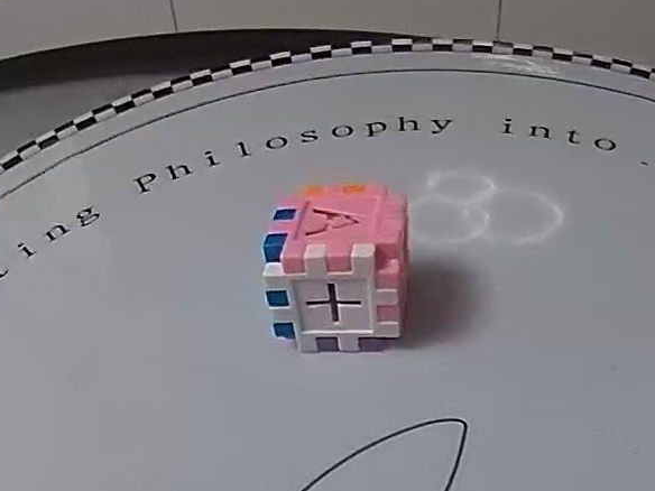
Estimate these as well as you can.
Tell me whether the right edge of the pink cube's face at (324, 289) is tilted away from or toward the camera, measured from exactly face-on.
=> toward
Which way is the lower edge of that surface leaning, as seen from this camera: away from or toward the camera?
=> away
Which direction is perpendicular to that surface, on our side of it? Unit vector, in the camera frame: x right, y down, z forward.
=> (-0.13, 0.59, -0.80)
